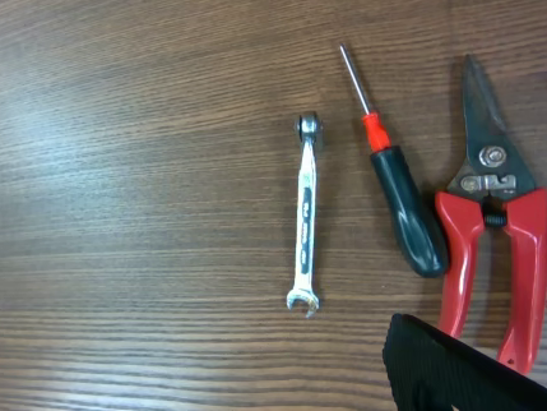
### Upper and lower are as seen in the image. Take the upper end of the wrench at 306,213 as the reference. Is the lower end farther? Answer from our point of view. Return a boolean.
true

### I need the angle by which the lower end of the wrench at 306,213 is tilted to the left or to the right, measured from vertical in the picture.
2 deg left

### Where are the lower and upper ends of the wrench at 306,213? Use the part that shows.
301,316 and 310,112

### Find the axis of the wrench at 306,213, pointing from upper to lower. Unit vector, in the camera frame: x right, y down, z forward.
x=-0.03, y=0.95, z=0.30

